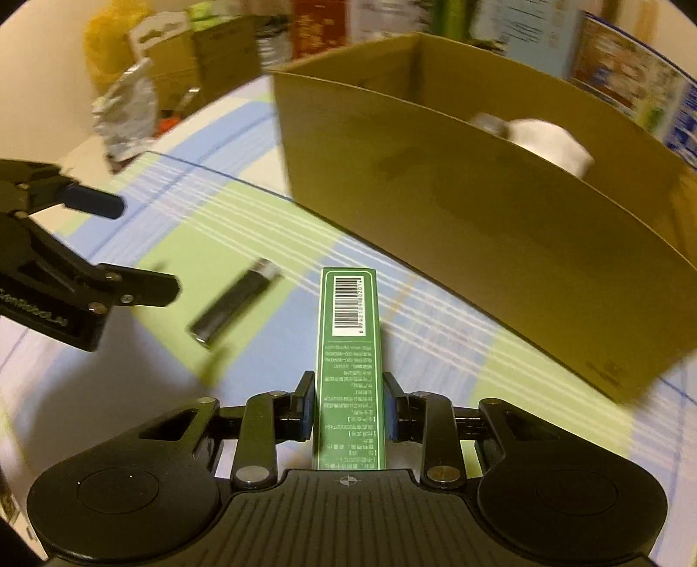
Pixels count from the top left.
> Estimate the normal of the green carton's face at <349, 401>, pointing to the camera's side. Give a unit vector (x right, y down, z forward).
[-0.02, -0.63, -0.78]
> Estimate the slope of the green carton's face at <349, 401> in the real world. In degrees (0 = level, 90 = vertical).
3°.
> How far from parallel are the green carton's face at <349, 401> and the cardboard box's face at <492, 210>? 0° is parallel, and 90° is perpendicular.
87°.
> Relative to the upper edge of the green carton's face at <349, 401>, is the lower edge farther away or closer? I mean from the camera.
Closer.
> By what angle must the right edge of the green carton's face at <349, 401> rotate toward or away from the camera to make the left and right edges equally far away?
Turn it 1° away from the camera.
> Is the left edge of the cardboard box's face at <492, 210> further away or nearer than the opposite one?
Further away.
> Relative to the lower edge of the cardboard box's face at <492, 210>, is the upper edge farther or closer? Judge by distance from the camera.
Closer.
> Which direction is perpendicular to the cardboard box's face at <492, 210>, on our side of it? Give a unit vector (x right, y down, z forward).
[-0.63, 0.65, -0.44]
